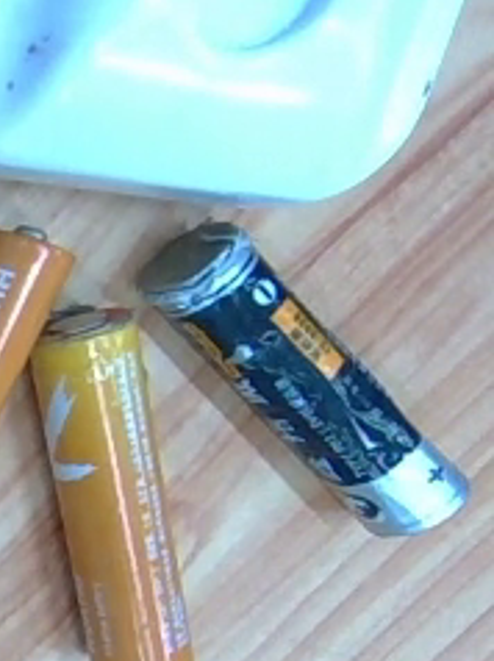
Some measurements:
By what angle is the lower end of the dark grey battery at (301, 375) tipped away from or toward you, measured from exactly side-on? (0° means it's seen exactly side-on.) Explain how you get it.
Ends: lower (437, 524); upper (176, 237)
Axis, upper to lower (right, down, forward): x=0.53, y=0.69, z=0.50
Result: Away by 33°
